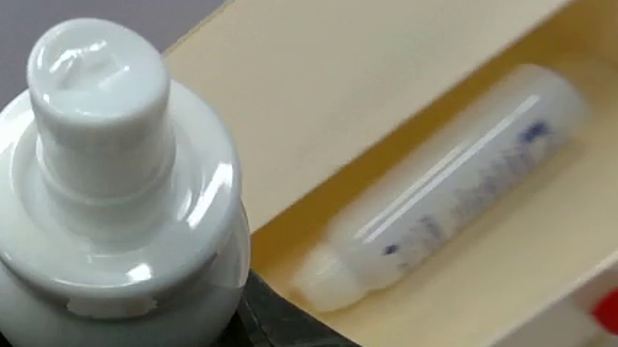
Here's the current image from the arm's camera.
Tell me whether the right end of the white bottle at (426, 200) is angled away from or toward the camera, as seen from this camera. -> Away
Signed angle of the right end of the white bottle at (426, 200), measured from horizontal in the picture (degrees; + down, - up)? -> -39
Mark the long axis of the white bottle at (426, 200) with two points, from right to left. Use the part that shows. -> (568, 83) and (306, 299)
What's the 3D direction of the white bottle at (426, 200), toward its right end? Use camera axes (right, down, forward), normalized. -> [0.74, -0.66, 0.09]
